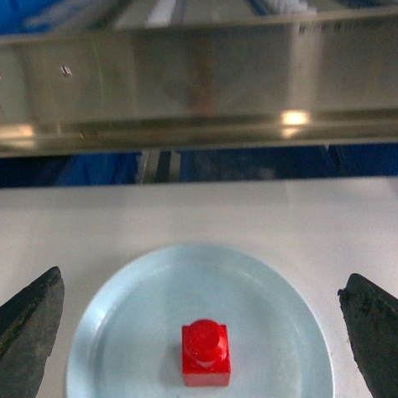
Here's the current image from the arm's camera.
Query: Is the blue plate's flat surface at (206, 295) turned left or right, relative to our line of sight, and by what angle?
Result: 0 degrees.
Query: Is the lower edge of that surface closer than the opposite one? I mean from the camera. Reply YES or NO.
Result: YES
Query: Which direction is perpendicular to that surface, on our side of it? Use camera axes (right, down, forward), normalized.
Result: x=-0.02, y=-0.65, z=-0.76
